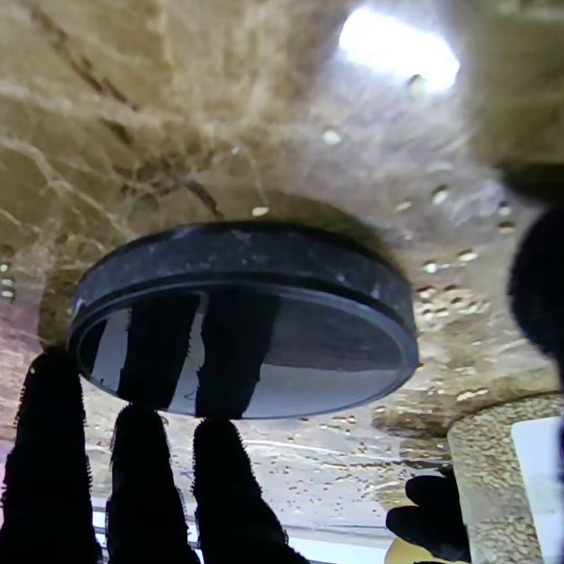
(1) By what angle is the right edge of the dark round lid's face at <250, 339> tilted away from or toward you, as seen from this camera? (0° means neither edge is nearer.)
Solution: 0°
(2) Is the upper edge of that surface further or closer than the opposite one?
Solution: closer
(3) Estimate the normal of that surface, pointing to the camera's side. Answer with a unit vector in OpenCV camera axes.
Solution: (0.05, 0.82, -0.57)
